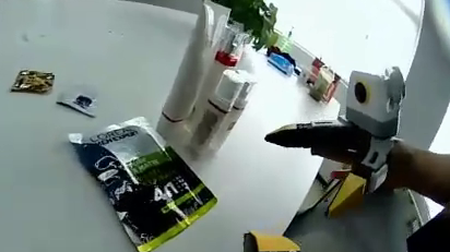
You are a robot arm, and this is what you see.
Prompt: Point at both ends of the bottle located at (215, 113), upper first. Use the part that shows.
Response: (237, 72) and (191, 154)

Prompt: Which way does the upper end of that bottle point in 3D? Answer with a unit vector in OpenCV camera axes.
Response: x=0.49, y=-0.76, z=-0.42

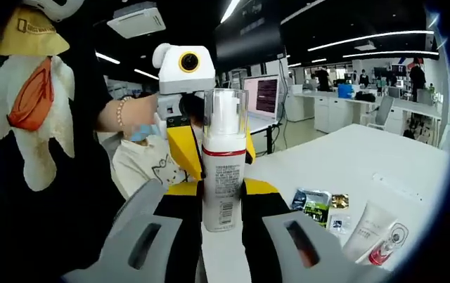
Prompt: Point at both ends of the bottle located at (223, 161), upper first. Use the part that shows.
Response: (226, 89) and (221, 232)

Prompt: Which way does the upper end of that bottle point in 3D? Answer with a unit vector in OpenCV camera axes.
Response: x=0.03, y=-0.98, z=-0.19

